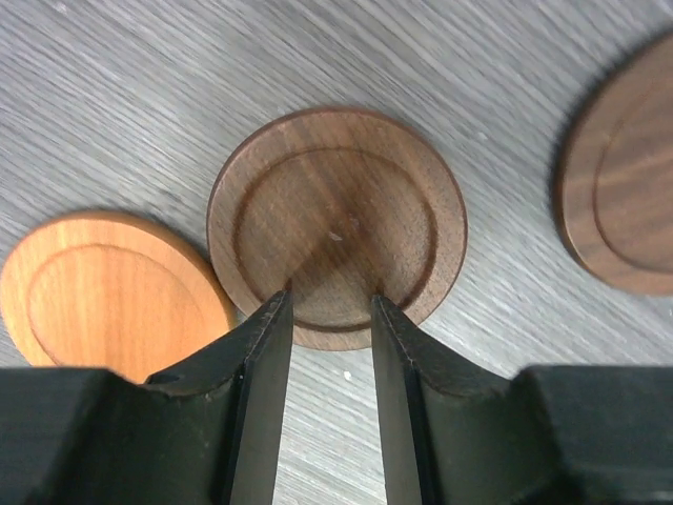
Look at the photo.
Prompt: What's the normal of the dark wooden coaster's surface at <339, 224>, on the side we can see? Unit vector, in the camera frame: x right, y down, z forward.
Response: [-0.02, 0.43, -0.90]

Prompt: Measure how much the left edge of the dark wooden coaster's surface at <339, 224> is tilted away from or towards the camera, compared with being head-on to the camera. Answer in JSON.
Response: {"direction": "away", "degrees": 1}

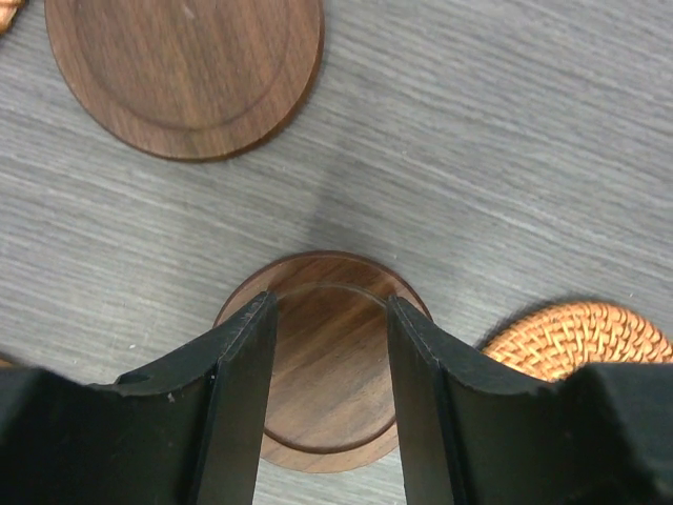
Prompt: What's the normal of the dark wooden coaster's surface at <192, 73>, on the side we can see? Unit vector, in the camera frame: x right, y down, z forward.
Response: [0.05, 0.15, -0.99]

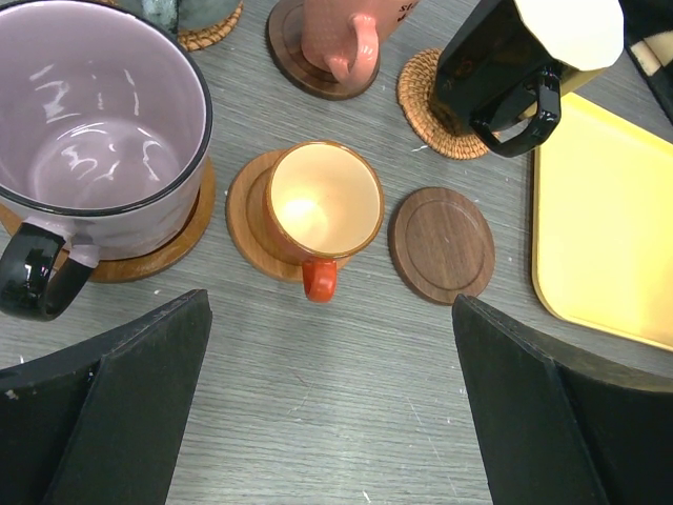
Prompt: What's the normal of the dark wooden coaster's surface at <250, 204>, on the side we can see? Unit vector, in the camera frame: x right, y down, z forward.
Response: [0.40, -0.25, -0.88]

